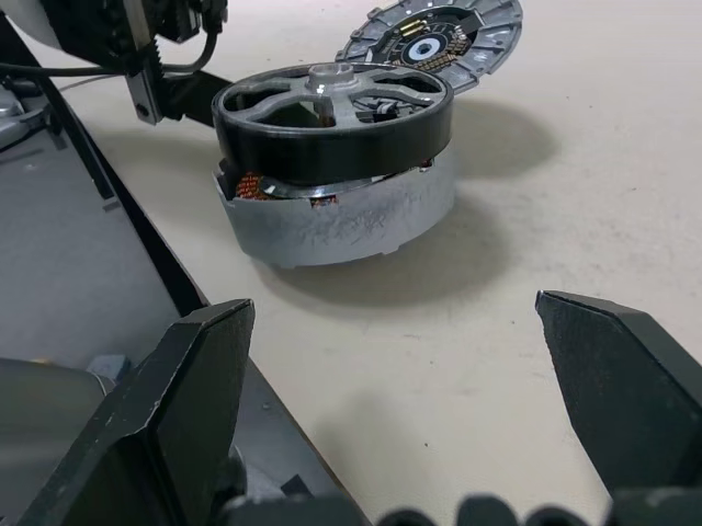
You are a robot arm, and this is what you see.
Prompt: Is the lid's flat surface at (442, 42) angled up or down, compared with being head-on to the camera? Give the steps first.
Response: Normal (right, down, forward): [-0.22, -0.43, -0.87]
Result: up

